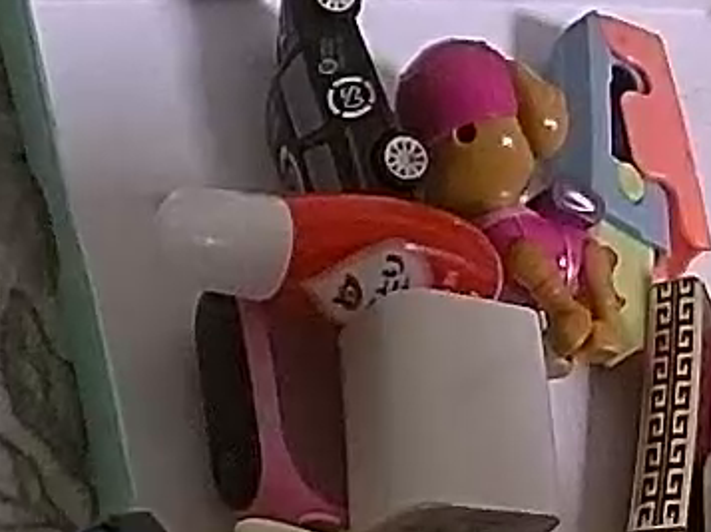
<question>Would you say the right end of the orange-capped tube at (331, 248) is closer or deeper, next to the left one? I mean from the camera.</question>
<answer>Deeper.</answer>
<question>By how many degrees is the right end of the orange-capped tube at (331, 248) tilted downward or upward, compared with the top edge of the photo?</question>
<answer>Downward by 1°.</answer>
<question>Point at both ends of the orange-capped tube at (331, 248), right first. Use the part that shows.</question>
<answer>(505, 250) and (156, 245)</answer>
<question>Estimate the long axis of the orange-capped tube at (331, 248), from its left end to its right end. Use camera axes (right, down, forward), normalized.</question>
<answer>x=0.90, y=0.02, z=0.45</answer>
